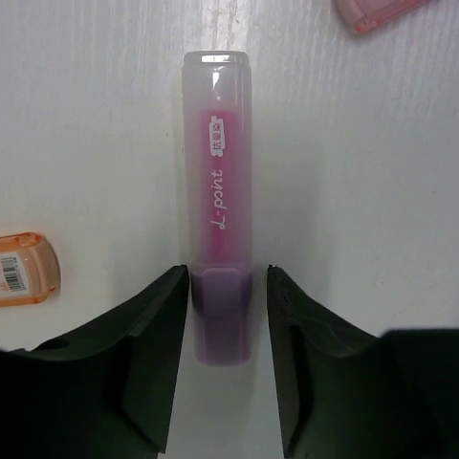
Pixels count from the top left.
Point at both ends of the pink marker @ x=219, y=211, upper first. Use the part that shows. x=214, y=52 and x=224, y=365
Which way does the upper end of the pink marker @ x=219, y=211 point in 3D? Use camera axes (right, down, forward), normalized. [-0.03, -0.97, -0.23]
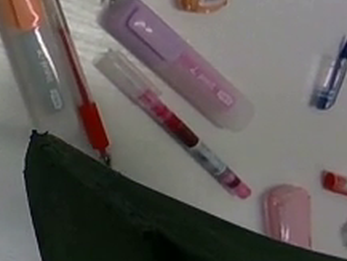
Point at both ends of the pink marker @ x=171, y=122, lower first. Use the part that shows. x=245, y=198 and x=104, y=54
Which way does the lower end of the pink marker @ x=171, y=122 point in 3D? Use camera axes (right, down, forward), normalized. [0.56, 0.62, 0.55]
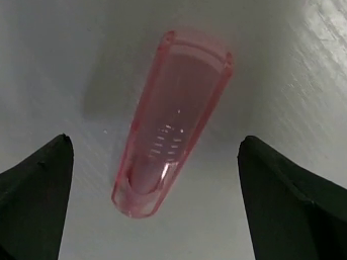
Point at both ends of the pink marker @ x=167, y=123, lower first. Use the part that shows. x=131, y=217 and x=201, y=32
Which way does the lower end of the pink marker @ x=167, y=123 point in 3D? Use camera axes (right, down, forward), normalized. [-0.31, 0.78, 0.55]
